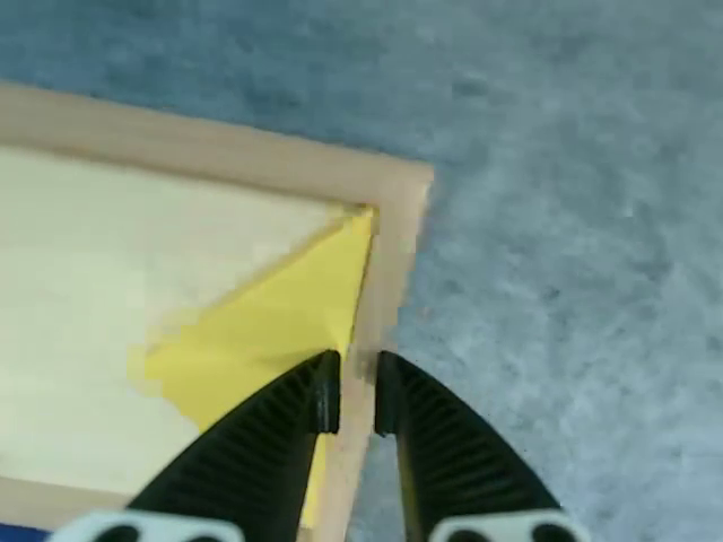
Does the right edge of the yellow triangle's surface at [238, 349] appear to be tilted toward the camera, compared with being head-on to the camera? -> Yes
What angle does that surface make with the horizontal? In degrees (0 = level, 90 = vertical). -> 6 deg
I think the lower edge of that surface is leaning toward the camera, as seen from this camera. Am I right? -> No
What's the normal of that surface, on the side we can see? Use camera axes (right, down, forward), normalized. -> (-0.11, 0.33, -0.94)
